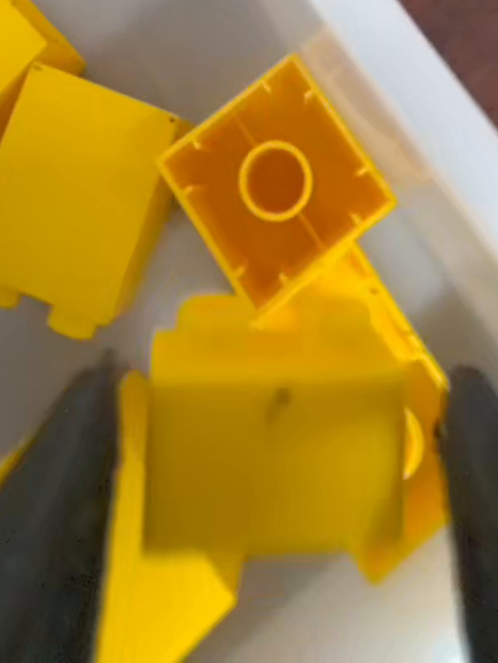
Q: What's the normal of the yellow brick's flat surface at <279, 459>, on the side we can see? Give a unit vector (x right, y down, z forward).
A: (0.02, 0.36, -0.93)
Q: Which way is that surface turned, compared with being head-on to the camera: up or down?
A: Down
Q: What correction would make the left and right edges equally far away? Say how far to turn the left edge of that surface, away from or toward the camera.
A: Turn it away from the camera by 4°
